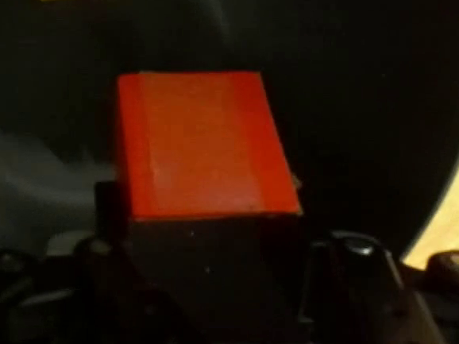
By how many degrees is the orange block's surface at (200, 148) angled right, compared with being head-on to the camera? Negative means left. 15
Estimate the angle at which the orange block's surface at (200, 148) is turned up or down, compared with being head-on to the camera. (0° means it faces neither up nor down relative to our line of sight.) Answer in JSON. {"direction": "up", "degrees": 34}
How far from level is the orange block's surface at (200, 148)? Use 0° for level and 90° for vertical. 56 degrees
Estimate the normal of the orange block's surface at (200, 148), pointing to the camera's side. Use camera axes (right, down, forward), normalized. x=0.26, y=-0.50, z=-0.82
